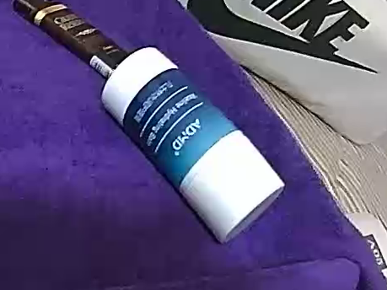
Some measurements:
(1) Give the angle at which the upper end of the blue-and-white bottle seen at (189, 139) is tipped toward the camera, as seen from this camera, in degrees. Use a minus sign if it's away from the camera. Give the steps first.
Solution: Ends: upper (114, 67); lower (256, 218)
Axis, lower to upper (right, down, forward): [-0.68, -0.69, 0.25]
Result: -16
